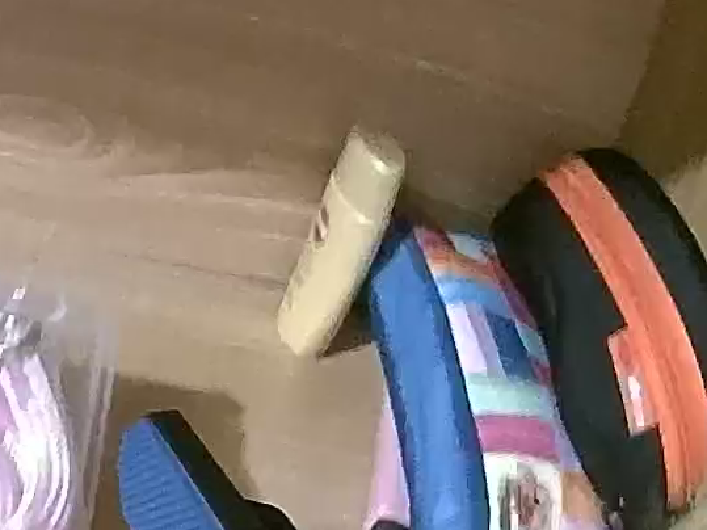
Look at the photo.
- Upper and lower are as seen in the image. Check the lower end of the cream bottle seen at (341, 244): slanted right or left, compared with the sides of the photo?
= left
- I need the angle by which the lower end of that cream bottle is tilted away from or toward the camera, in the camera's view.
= 31° away from the camera
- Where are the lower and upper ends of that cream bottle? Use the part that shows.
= (293, 352) and (383, 133)
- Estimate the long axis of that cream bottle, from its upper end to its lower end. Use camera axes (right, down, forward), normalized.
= x=-0.36, y=0.77, z=0.52
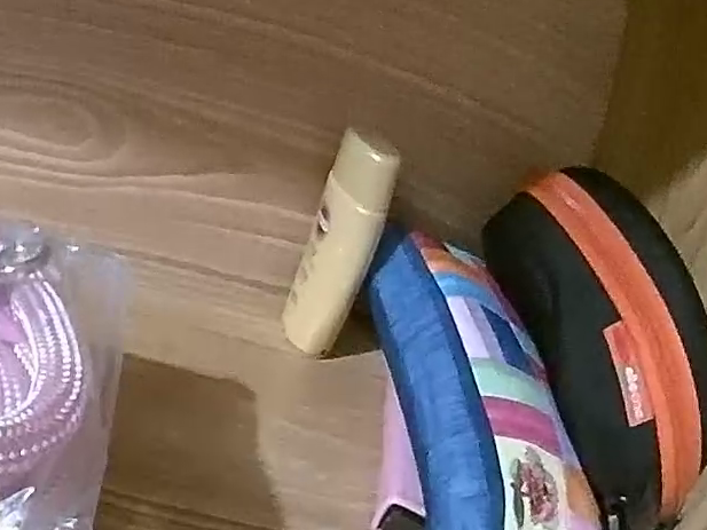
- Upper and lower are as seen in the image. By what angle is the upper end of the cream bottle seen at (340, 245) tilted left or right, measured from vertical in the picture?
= 20° right
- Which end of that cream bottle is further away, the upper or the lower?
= the lower end
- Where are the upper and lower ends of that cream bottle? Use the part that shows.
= (374, 138) and (297, 350)
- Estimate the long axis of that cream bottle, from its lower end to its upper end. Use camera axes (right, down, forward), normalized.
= x=0.38, y=-0.82, z=-0.43
